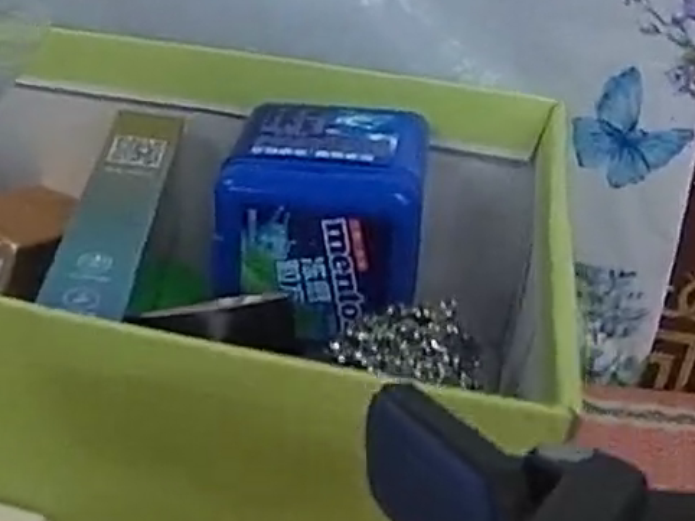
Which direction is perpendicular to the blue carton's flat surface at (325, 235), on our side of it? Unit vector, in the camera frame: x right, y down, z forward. x=-0.05, y=0.33, z=-0.94
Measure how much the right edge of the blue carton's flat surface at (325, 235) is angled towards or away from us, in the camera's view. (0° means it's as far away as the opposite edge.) 4 degrees towards us
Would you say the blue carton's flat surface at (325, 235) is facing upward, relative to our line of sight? No
